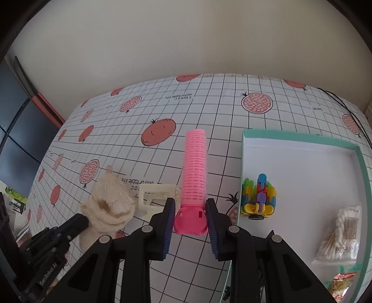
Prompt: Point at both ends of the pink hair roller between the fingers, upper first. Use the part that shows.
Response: x=197, y=129 and x=190, y=235

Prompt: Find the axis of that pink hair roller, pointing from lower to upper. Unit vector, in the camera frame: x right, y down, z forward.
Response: x=0.08, y=-0.87, z=0.49

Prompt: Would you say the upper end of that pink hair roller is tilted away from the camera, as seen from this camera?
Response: yes

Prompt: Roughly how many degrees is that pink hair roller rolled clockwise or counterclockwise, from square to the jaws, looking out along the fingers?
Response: 5 deg clockwise

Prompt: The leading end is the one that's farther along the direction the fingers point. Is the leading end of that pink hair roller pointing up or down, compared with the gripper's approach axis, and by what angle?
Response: 51 deg up

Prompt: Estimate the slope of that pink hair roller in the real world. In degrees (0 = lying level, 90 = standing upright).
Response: 4 deg

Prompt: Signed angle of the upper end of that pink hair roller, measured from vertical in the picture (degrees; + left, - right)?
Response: -3

